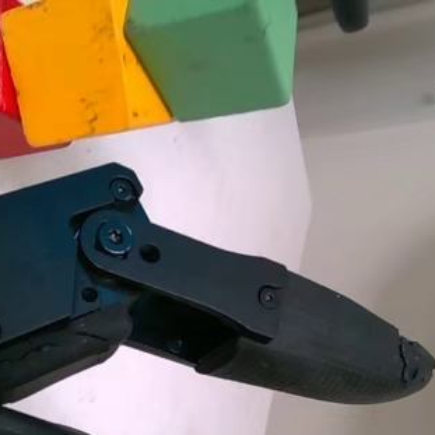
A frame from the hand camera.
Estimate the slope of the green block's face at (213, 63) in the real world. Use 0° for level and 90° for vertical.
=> 86°.
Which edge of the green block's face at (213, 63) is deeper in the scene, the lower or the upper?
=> The lower edge.
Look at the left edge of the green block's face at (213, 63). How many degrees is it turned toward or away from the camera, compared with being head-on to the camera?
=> Away from the camera by 4°.
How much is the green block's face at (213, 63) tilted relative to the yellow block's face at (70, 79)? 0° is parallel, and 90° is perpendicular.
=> 49°.
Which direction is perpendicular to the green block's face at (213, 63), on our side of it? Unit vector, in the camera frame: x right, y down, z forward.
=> [-0.06, 0.87, -0.49]
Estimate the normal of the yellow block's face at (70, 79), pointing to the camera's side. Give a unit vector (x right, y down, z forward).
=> [-0.30, 0.21, -0.93]
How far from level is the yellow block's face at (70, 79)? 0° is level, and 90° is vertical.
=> 89°.
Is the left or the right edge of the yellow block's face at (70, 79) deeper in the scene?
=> The left edge.
